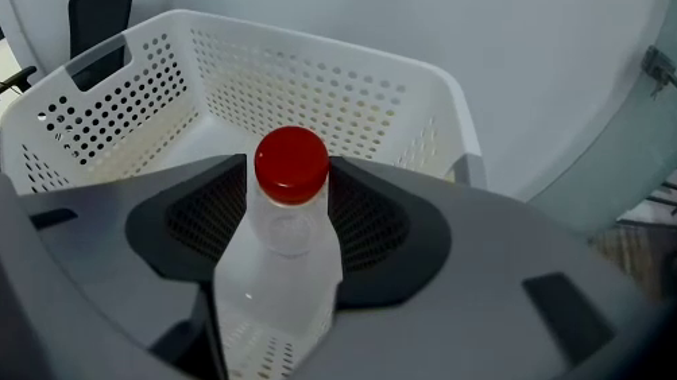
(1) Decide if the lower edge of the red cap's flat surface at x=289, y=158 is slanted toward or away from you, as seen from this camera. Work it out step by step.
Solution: Normal (right, down, forward): x=0.16, y=-0.20, z=-0.97
Result: toward me
